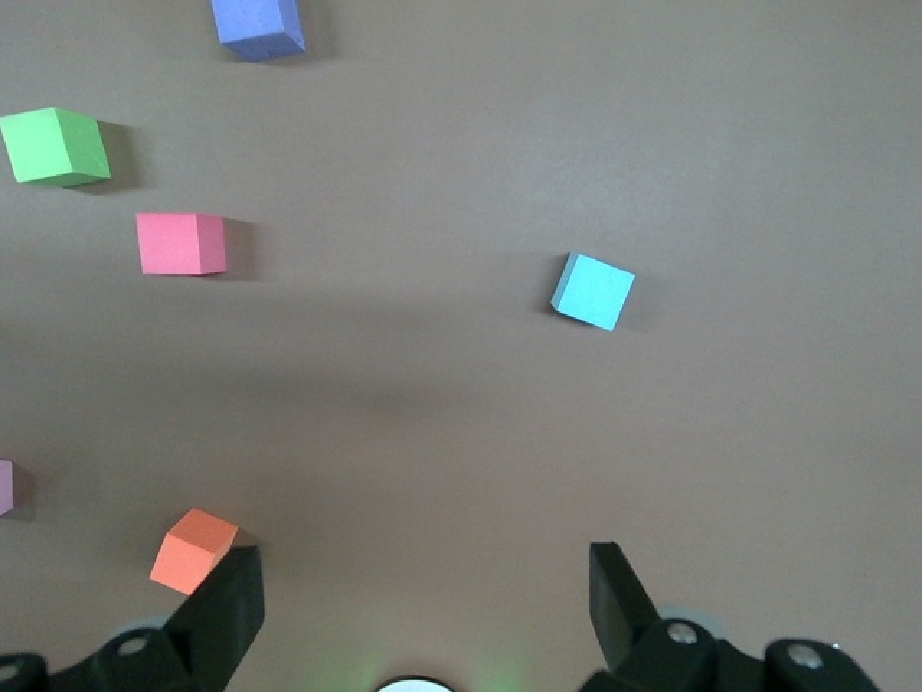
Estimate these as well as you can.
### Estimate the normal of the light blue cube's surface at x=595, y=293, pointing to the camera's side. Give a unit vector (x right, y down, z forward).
x=-0.09, y=0.19, z=-0.98

